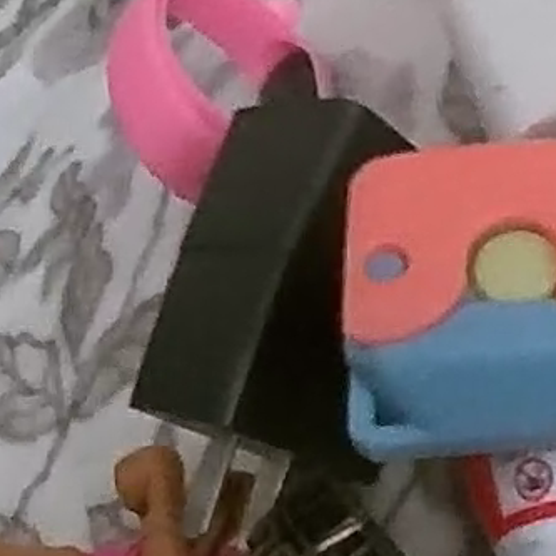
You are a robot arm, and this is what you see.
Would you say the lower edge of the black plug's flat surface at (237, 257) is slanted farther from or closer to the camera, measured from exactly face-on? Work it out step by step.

Normal (right, down, forward): x=-0.68, y=-0.35, z=-0.65
Result: closer

